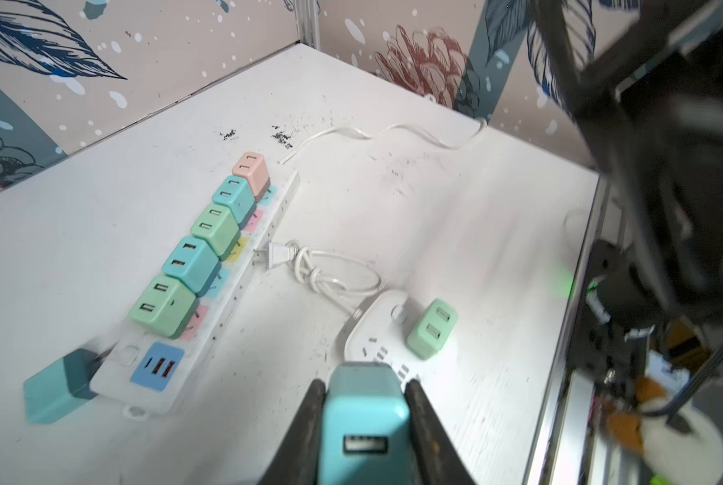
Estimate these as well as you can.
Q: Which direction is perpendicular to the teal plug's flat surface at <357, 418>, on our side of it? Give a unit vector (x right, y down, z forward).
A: x=0.01, y=-0.18, z=-0.98
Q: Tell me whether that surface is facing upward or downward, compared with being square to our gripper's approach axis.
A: Up
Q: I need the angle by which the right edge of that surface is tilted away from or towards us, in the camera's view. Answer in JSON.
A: {"direction": "none", "degrees": 0}
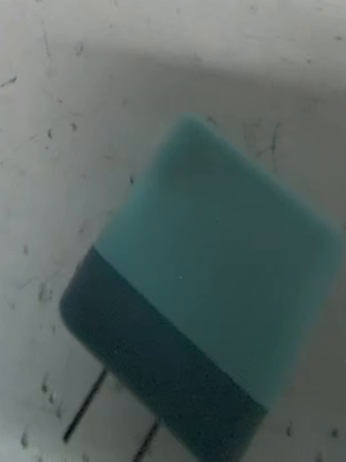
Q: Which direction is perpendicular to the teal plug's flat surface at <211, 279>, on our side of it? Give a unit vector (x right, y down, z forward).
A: x=-0.06, y=-0.02, z=-1.00
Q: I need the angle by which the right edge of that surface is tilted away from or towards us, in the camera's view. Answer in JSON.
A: {"direction": "none", "degrees": 0}
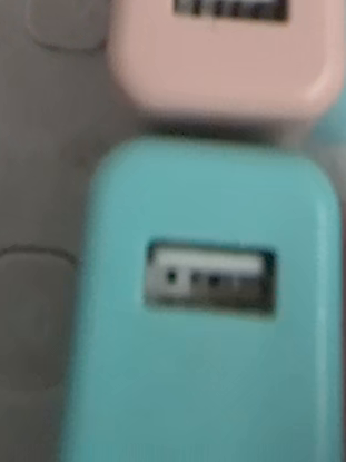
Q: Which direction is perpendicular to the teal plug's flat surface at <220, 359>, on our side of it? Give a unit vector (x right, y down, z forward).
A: x=0.01, y=0.04, z=-1.00
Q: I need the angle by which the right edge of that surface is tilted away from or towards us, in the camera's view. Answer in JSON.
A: {"direction": "away", "degrees": 4}
